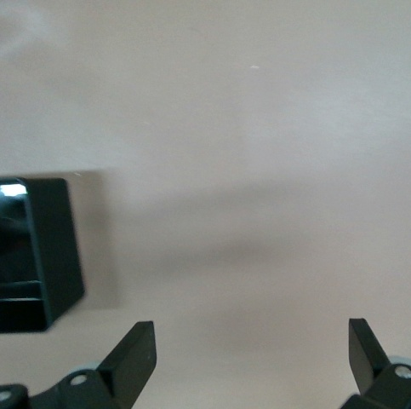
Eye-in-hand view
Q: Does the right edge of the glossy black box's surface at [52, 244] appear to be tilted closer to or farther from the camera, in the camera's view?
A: farther from the camera
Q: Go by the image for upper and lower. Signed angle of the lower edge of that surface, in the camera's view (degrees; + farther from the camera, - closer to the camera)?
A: -4
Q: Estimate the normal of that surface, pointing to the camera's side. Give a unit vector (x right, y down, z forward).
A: (0.98, -0.07, -0.16)
